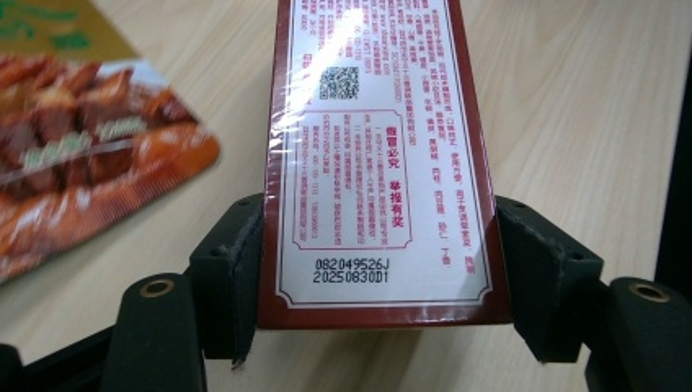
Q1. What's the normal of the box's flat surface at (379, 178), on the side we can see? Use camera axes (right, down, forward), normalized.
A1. (0.01, -0.36, -0.93)

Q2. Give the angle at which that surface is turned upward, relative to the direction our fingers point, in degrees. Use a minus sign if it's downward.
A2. 39

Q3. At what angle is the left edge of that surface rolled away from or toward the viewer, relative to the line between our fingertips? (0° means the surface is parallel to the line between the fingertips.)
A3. Toward by 1 deg

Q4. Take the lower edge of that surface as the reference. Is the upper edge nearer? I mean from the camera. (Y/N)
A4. N

